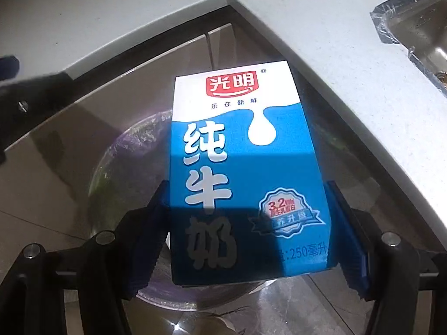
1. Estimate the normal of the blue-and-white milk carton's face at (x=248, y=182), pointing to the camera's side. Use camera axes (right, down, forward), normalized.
[-0.14, -0.42, -0.89]
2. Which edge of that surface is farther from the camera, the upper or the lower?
Upper.
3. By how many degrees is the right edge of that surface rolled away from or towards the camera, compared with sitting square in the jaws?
Towards by 4°.
